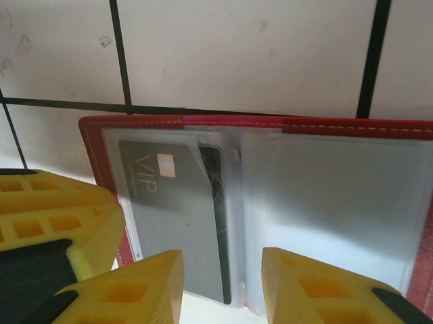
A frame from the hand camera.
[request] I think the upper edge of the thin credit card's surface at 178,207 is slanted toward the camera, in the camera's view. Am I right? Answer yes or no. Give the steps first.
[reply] Normal (right, down, forward): [-0.39, 0.36, -0.85]
Result: yes
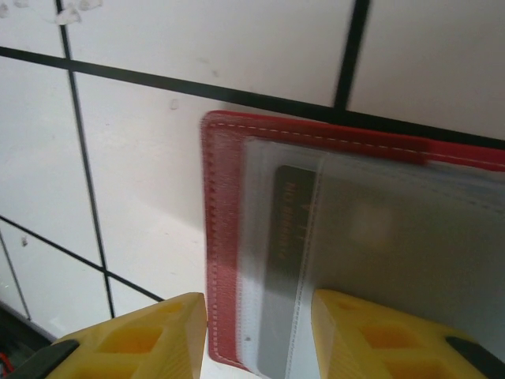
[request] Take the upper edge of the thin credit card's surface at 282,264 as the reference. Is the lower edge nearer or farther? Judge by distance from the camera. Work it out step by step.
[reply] Normal (right, down, forward): [-0.48, 0.38, -0.79]
Result: farther
